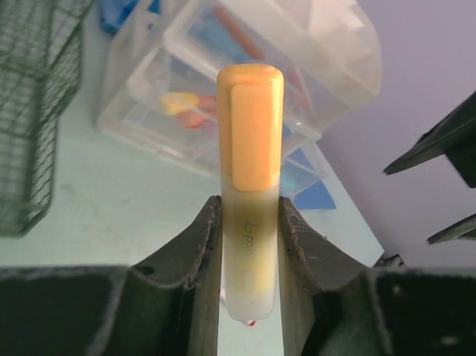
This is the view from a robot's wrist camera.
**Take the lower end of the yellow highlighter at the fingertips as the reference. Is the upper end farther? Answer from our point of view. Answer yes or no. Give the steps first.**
Ends: upper column 250, row 64; lower column 251, row 320
Axis, lower to upper (right, down, forward): [-0.02, -0.88, -0.47]
Result: No.

